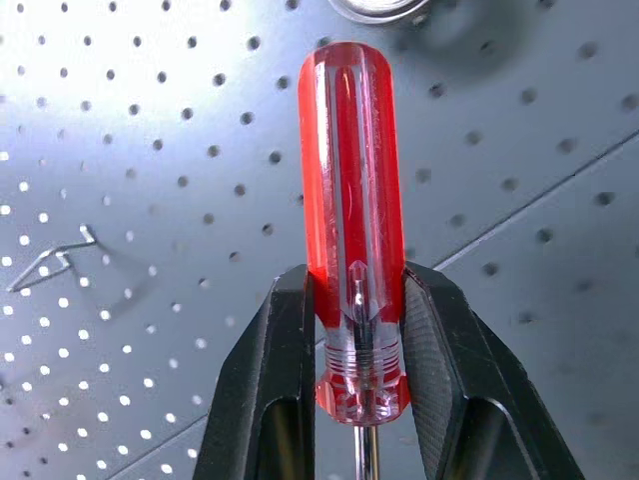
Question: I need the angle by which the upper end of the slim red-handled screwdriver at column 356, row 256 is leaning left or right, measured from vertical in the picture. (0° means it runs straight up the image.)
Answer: Left by 4 degrees

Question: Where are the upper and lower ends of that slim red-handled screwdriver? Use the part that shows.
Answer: column 339, row 43 and column 372, row 479

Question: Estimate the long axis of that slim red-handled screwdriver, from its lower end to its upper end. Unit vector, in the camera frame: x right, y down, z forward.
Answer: x=-0.08, y=-1.00, z=-0.03

